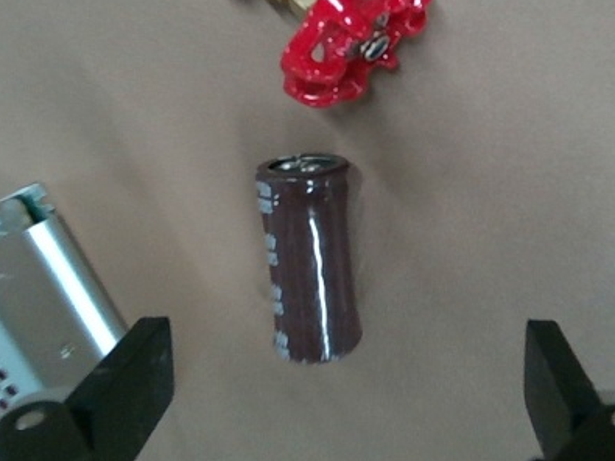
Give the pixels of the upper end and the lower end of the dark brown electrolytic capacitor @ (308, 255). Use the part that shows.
(301, 153) and (316, 363)
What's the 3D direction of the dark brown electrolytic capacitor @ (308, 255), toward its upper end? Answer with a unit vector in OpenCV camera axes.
[-0.08, -0.95, -0.31]
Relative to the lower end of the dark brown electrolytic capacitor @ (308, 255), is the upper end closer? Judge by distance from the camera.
Yes.
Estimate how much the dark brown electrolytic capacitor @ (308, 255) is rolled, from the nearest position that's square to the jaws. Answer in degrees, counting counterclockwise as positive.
2
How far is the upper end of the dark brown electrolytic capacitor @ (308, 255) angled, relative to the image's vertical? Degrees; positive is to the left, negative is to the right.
4
